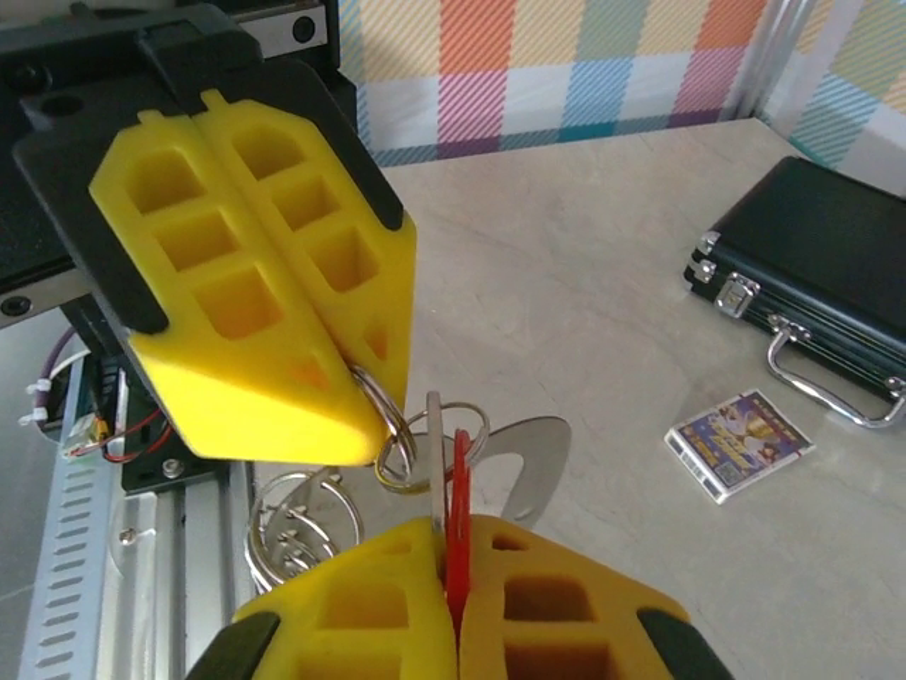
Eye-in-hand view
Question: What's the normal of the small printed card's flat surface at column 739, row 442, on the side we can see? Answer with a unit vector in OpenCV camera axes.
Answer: x=0.03, y=-0.65, z=-0.76

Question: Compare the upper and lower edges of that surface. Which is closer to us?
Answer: the lower edge

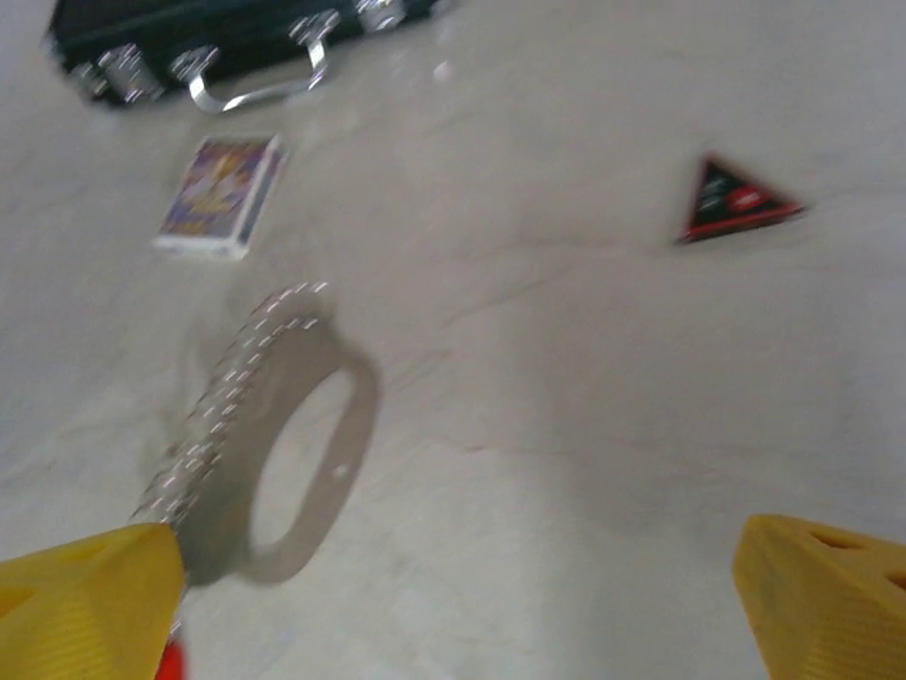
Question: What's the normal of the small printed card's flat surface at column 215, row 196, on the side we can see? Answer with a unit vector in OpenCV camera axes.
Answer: x=-0.18, y=-0.42, z=-0.89

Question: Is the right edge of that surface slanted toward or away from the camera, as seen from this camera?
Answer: toward the camera

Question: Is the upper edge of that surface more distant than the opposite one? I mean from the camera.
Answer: yes

